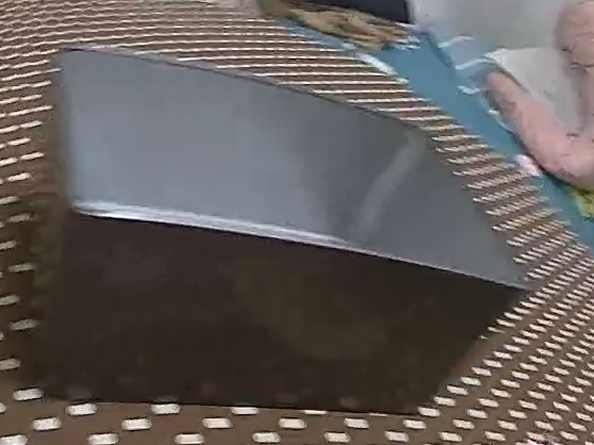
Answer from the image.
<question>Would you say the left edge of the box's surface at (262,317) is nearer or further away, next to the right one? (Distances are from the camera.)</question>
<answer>nearer</answer>
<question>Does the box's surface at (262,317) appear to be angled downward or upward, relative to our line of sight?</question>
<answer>downward</answer>
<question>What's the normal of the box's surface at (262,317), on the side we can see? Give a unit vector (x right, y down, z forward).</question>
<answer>x=0.28, y=0.63, z=-0.73</answer>
